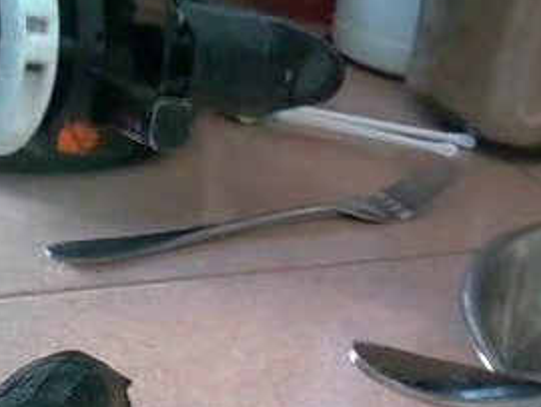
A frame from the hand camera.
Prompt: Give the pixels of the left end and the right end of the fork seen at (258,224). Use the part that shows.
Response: (49,260) and (459,190)

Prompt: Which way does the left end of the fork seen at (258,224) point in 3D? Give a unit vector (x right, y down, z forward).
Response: [-0.87, 0.14, -0.47]

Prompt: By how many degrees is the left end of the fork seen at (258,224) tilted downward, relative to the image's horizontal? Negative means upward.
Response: 10

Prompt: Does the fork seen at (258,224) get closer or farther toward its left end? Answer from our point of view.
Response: Closer

